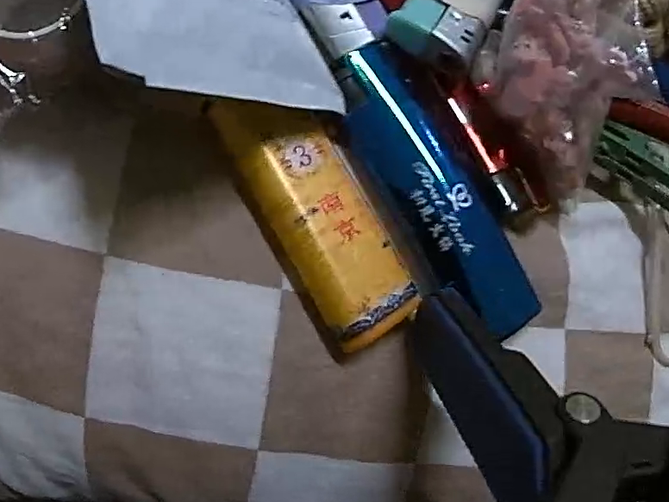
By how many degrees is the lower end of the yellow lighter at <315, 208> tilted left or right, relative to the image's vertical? Right by 31 degrees
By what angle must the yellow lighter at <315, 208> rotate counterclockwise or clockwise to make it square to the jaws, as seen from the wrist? Turn it clockwise by 33 degrees
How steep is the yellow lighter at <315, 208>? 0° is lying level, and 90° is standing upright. 2 degrees
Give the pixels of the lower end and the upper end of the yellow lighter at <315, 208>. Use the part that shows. <386, 334> and <239, 85>
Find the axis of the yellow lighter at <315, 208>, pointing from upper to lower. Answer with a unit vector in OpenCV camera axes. (0.51, 0.86, -0.01)
